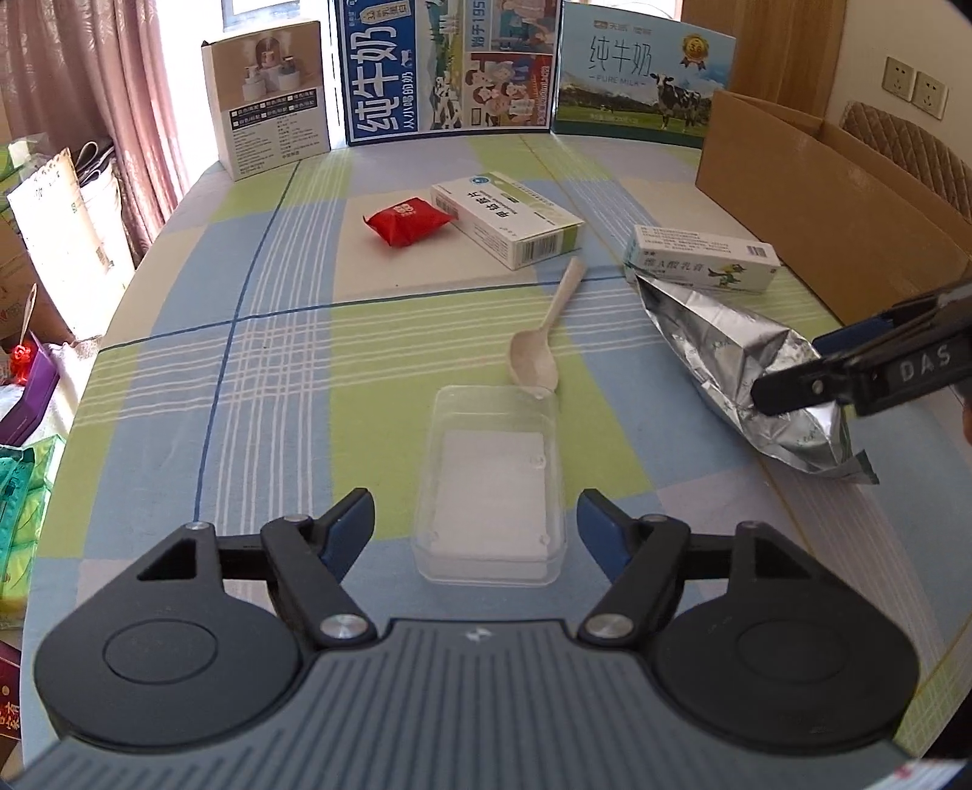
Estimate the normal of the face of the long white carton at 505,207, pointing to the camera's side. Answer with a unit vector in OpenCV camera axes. [0.04, -0.64, -0.77]
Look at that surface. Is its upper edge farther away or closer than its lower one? Farther away.
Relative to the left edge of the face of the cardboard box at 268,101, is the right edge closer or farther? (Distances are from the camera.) Farther.
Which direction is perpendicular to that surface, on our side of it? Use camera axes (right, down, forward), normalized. [0.59, 0.63, -0.51]
